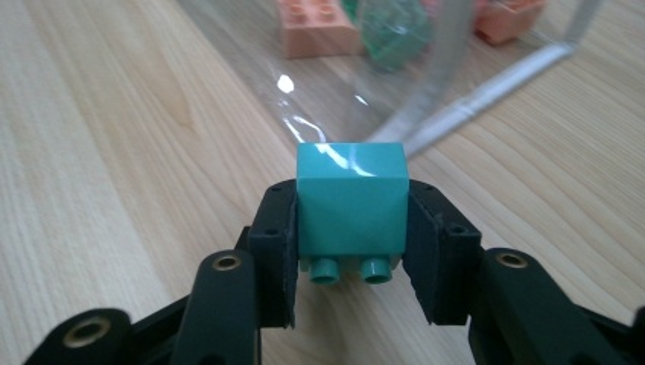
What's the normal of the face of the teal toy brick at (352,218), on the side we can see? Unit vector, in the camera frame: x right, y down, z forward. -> [0.01, 0.04, -1.00]
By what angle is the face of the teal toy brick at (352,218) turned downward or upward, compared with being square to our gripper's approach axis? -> Up by 15 degrees.
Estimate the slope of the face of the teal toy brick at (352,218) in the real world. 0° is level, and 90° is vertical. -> 35 degrees.
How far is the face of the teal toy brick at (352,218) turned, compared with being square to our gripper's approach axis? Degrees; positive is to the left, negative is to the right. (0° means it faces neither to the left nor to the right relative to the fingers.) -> 0
